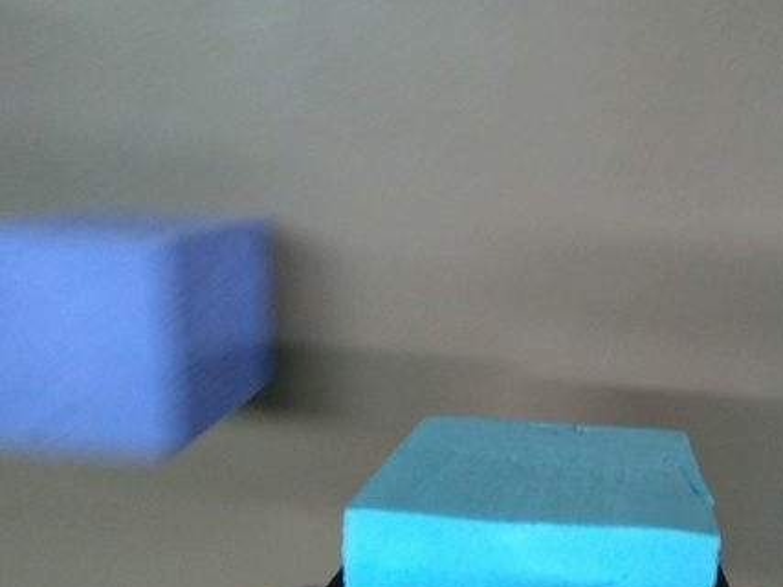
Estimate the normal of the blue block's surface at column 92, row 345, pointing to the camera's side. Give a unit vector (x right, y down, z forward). x=-0.28, y=0.21, z=-0.94
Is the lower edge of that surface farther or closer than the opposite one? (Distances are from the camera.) Farther.
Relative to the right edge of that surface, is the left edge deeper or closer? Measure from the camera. Deeper.
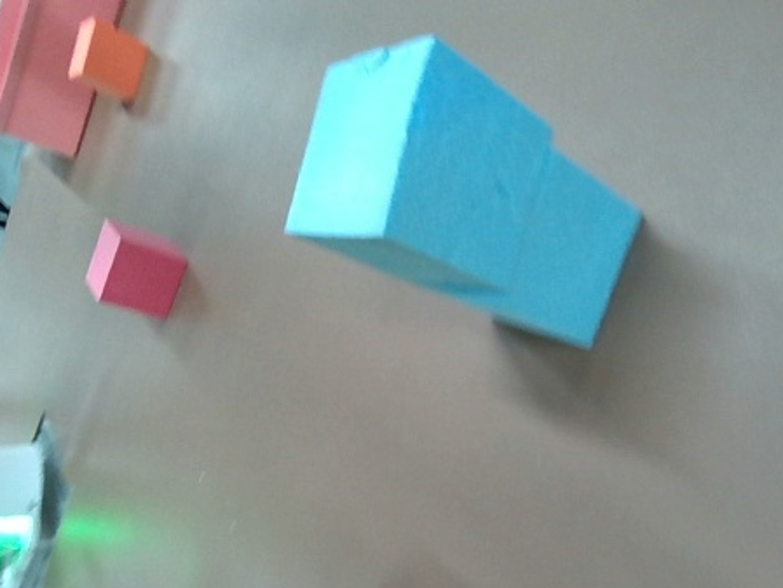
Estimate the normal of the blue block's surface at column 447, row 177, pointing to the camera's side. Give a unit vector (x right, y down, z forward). x=0.57, y=0.15, z=-0.81
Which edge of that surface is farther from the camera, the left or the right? Right.
